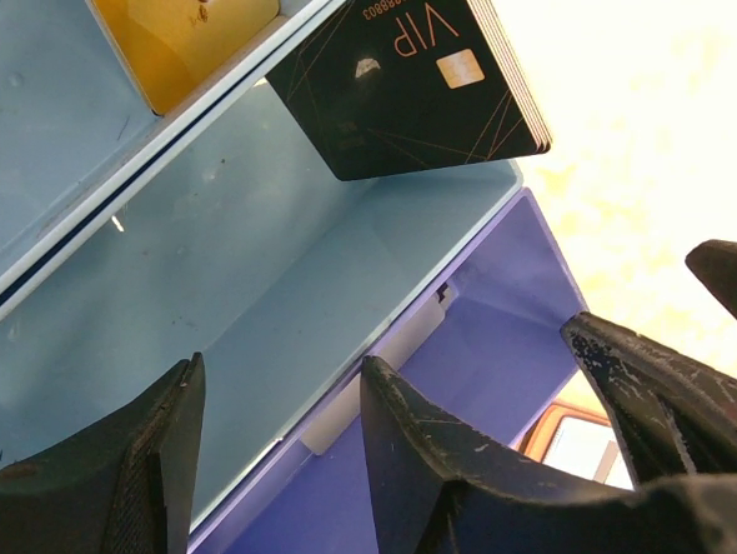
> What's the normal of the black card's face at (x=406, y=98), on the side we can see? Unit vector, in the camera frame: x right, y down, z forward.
(-0.57, 0.71, -0.40)
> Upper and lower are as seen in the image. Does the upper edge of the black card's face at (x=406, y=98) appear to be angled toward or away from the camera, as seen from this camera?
toward
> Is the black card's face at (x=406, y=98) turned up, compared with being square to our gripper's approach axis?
no
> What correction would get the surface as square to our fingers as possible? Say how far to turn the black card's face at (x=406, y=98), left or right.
turn it right by 40 degrees
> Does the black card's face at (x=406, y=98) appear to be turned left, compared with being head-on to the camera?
yes
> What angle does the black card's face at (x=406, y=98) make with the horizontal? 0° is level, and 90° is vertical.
81 degrees
